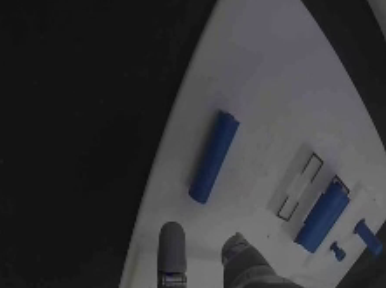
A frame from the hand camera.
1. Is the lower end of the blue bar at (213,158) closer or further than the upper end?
Further.
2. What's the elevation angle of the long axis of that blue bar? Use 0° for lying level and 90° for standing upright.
2 degrees.
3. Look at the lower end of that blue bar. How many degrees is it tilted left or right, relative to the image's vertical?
22 degrees left.
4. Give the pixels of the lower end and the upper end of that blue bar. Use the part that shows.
(196,201) and (231,115)
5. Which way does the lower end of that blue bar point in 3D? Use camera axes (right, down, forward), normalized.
[-0.40, 0.90, 0.17]
